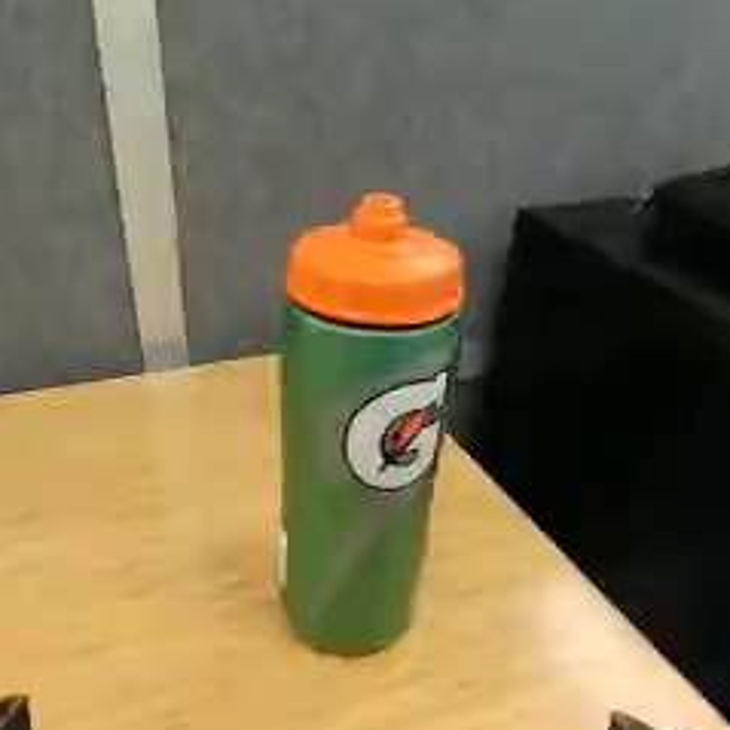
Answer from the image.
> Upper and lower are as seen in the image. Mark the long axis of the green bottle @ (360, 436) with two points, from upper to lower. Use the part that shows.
(387, 193) and (336, 655)
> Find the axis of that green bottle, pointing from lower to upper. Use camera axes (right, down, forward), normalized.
x=0.09, y=-0.90, z=-0.43
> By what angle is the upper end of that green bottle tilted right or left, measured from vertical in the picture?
Right by 6°
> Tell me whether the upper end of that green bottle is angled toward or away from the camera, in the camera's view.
Toward
